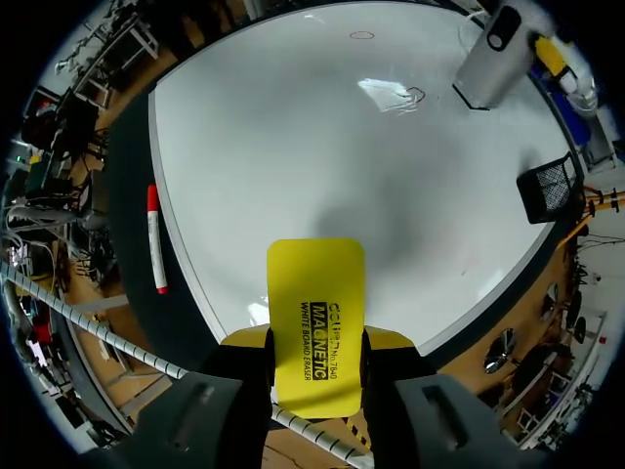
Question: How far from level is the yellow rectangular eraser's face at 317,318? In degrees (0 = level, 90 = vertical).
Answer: 8°

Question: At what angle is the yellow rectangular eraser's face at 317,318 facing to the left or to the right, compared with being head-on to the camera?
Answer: 2° to the right

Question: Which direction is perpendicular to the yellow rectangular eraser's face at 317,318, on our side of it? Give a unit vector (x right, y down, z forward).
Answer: x=0.01, y=-0.16, z=-0.99

